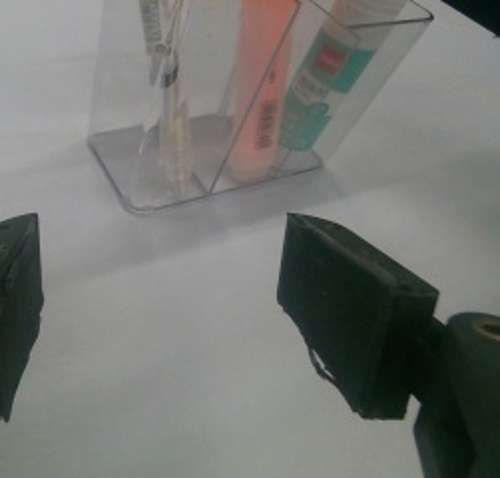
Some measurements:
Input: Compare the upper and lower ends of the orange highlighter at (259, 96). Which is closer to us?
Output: The upper end
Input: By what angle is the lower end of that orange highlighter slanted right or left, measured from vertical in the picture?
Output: Left by 5 deg
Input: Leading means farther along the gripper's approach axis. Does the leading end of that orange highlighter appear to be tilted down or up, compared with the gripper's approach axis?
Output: Down
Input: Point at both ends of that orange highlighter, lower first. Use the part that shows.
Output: (252, 182) and (267, 0)
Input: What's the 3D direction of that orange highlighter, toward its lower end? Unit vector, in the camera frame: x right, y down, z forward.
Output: [-0.04, 0.43, 0.90]
